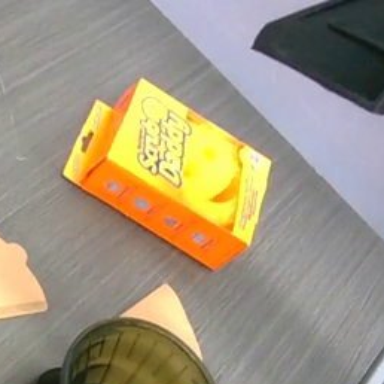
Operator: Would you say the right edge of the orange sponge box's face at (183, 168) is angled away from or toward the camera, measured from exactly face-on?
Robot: Away from the camera
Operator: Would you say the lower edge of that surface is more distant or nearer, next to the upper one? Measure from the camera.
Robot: Nearer
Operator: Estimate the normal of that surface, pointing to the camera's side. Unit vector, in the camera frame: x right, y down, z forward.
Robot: [0.60, -0.55, -0.58]
